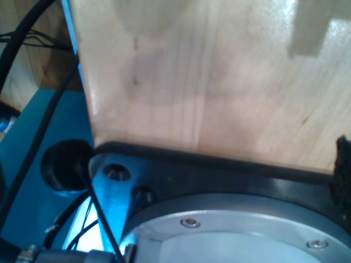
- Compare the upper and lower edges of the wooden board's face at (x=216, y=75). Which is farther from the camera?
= Lower.
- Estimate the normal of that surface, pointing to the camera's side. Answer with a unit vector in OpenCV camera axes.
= (-0.14, 0.70, -0.70)
